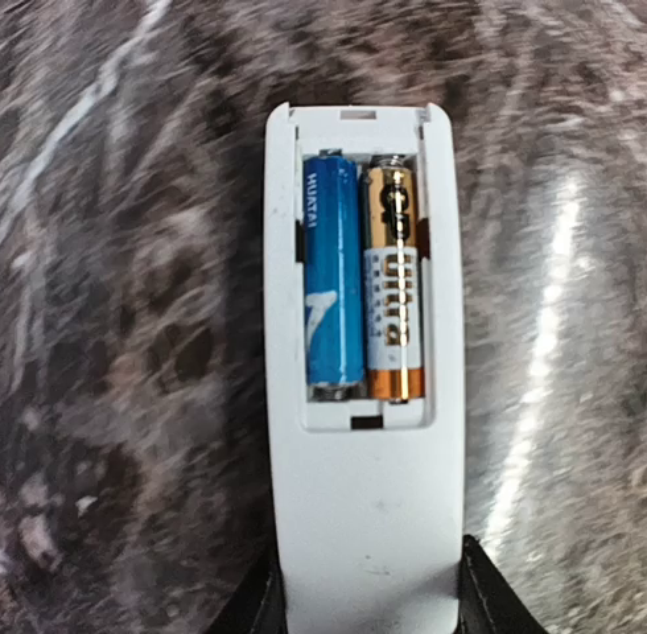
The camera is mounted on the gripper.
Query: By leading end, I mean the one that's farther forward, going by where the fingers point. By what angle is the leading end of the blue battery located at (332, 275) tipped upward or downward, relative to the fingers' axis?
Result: up by 65°
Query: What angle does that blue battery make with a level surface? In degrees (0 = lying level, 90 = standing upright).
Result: 1°
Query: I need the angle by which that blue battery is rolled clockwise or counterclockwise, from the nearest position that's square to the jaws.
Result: 0°
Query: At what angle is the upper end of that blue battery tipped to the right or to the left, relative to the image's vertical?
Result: left by 1°
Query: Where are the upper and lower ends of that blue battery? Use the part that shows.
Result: (331, 153) and (336, 397)
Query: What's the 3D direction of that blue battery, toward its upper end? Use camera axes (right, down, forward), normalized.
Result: (-0.02, -1.00, 0.03)
